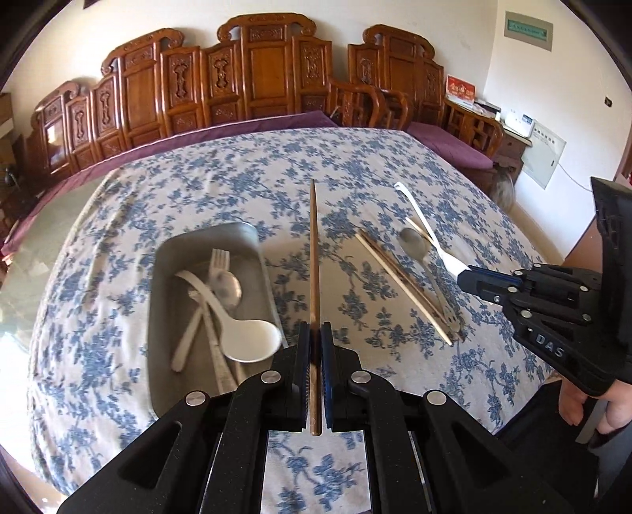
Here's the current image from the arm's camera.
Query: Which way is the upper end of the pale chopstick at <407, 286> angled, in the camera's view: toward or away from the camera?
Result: Away from the camera
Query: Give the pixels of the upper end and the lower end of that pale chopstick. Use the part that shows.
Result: <357, 231> and <455, 342>
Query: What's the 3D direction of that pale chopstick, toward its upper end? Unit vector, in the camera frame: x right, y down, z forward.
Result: x=-0.50, y=-0.66, z=0.56
